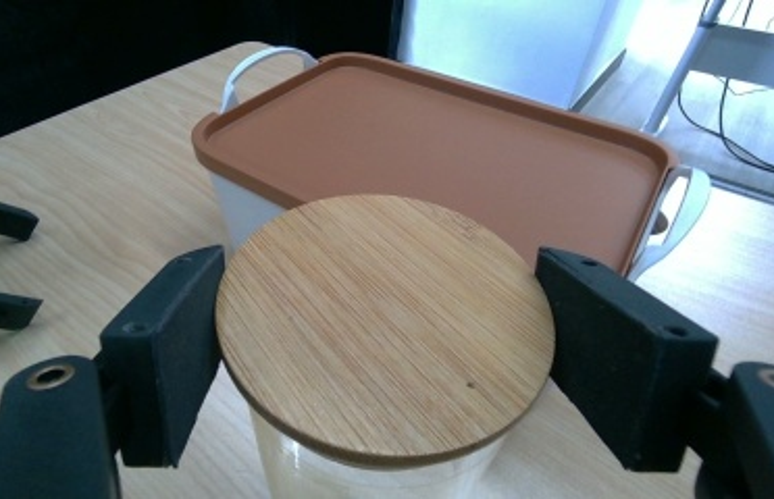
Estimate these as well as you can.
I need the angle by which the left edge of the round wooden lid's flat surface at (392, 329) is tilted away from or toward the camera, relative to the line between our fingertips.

0°.

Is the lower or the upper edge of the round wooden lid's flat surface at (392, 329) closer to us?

The lower edge.

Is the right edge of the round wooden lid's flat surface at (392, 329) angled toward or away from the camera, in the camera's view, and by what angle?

7° away from the camera.

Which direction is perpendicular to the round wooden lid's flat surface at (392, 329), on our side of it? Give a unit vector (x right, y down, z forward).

(0.08, -0.73, -0.68)

